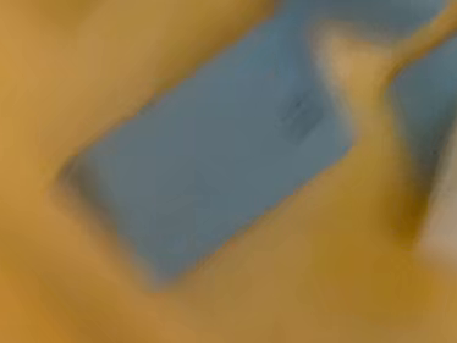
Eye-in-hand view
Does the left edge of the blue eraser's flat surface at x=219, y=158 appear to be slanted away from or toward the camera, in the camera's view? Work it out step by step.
Normal (right, down, forward): [0.58, -0.37, -0.73]
Result: Toward the camera

